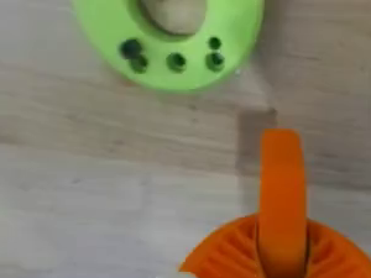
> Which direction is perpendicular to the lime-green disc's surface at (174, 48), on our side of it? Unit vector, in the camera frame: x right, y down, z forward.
[-0.18, 0.41, -0.90]
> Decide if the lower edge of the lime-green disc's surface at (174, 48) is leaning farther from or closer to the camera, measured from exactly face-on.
Farther.
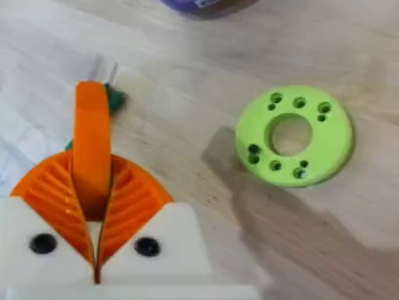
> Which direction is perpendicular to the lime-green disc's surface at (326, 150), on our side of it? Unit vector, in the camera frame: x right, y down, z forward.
[-0.38, -0.17, -0.91]
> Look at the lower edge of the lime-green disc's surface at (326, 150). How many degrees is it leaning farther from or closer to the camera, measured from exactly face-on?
Closer by 10 degrees.
